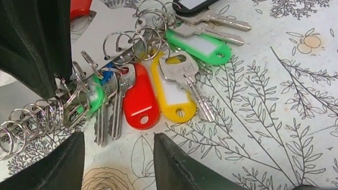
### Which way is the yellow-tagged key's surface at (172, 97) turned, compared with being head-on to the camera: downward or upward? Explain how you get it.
Normal (right, down, forward): [0.17, -0.52, -0.84]
Result: Up.

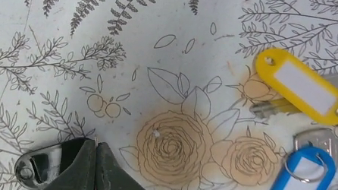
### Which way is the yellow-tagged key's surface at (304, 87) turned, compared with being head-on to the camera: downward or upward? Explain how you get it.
Normal (right, down, forward): [0.20, -0.36, -0.91]
Result: Up.

